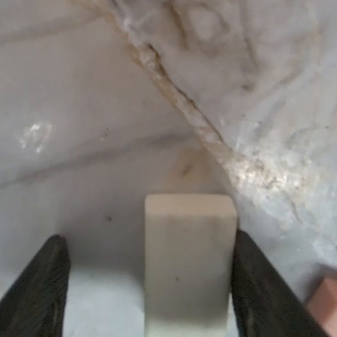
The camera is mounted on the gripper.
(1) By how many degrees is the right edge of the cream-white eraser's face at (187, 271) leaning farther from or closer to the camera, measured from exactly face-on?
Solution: farther by 7°
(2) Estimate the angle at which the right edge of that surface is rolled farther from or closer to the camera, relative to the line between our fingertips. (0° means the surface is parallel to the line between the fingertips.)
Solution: 0°
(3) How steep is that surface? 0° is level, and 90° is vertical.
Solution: 7°
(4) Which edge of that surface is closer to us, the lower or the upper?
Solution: upper
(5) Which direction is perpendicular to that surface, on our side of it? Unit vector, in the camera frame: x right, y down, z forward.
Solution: [0.05, 0.42, -0.91]
